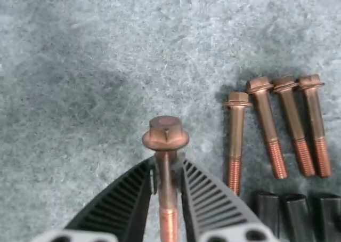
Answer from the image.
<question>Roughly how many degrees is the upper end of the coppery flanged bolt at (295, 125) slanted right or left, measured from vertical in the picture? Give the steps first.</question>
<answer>Ends: upper (282, 77); lower (309, 176)
Result: left by 15°</answer>
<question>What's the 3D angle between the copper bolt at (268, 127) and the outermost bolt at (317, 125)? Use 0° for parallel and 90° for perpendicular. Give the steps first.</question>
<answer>Ends: lower (281, 178); upper (256, 77)
Axis, upper to lower (right, down, forward): x=0.23, y=0.97, z=-0.04
Other ends: upper (307, 75); lower (326, 177)
Other axis, lower to upper: x=-0.17, y=-0.98, z=0.04
Result: 3°</answer>
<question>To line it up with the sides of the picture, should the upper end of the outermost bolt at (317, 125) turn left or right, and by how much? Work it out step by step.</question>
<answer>Ends: upper (307, 75); lower (326, 177)
Result: turn it right by 10°</answer>
